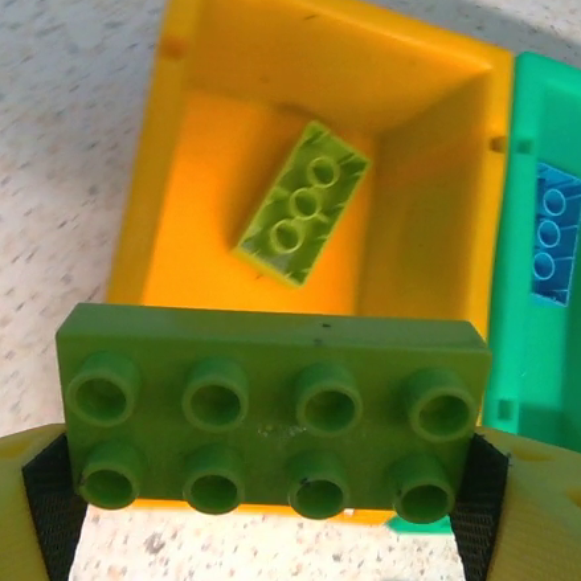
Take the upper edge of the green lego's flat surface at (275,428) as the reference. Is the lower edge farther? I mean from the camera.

Yep.

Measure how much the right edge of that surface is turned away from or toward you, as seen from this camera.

0°.

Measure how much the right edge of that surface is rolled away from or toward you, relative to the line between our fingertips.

0°.

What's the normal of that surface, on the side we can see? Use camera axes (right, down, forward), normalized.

(0.03, 0.35, -0.94)

